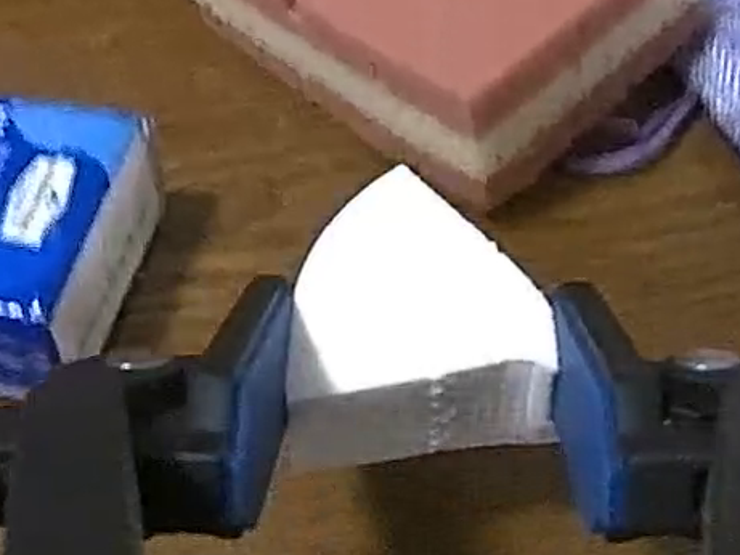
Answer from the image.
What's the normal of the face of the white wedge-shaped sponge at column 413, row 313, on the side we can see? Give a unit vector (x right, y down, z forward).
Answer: [-0.07, -0.74, -0.67]
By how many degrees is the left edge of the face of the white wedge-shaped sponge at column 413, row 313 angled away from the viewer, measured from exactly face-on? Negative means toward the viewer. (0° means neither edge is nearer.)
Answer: 4
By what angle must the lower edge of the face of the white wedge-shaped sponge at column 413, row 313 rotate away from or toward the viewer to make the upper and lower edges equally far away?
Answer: turn it away from the viewer by 46°
